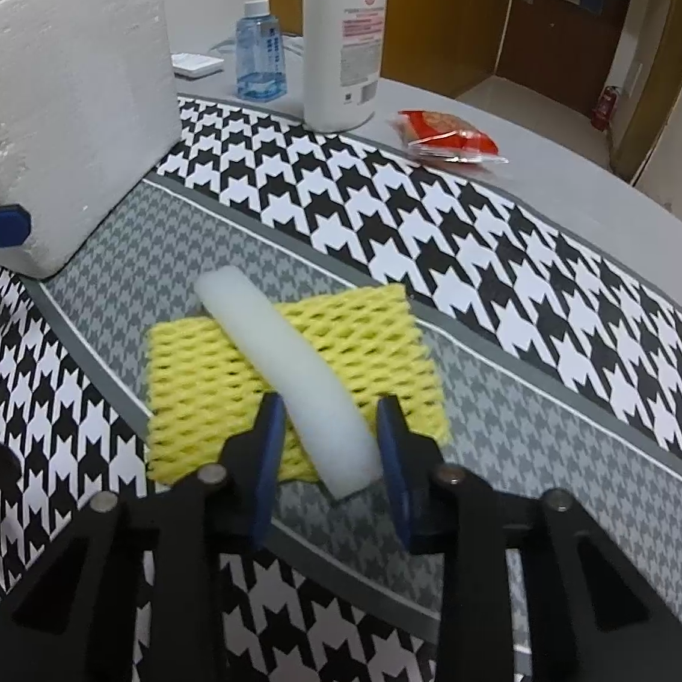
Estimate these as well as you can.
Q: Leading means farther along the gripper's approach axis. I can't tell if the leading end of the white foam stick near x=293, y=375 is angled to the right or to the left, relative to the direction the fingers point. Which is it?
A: Left
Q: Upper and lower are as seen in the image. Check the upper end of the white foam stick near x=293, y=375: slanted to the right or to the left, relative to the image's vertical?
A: Left
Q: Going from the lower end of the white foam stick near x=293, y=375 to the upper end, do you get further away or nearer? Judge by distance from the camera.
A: Further away
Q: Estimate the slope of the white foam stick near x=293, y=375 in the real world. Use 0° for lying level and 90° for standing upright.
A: 2°
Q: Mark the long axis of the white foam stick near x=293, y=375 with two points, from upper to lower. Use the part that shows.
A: x=215, y=266 and x=376, y=479
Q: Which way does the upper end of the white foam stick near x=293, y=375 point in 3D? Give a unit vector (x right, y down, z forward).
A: [-0.60, -0.68, 0.41]
